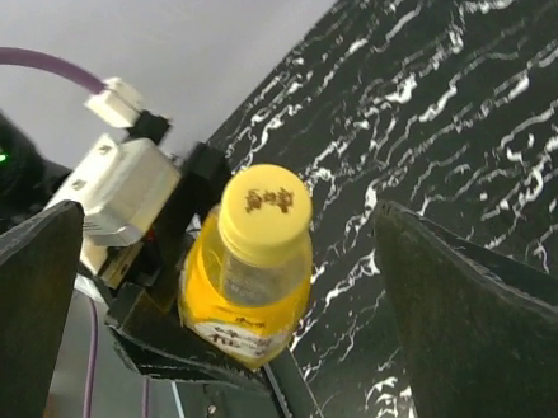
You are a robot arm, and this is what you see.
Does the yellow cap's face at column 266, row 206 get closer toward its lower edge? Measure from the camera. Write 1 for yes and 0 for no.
1
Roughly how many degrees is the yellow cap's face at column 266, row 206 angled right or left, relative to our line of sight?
0 deg
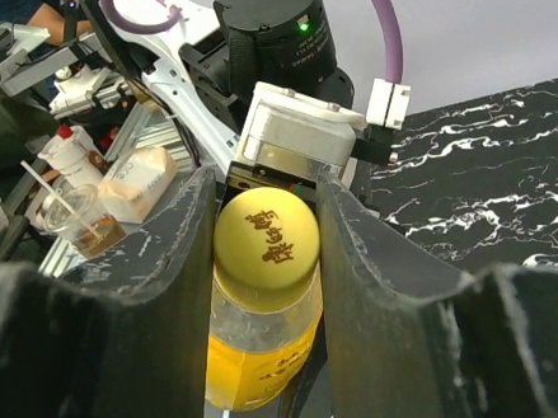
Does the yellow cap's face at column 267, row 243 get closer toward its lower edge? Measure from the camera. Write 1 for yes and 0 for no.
1
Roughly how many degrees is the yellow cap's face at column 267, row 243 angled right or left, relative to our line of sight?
right by 8 deg
